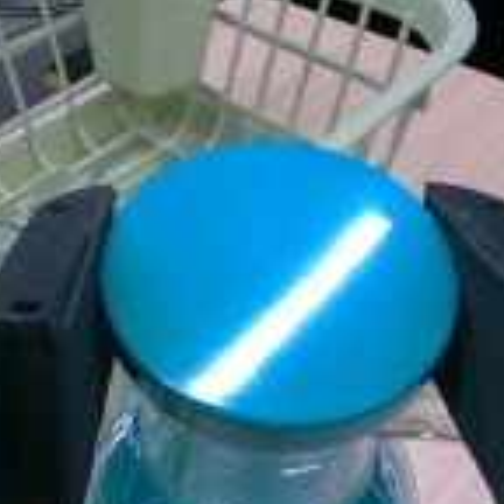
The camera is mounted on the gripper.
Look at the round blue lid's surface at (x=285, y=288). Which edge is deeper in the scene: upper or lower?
upper
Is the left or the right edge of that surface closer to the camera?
left
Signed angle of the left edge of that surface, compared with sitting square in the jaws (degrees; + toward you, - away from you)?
2
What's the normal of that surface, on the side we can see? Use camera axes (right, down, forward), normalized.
[0.08, -0.63, -0.77]
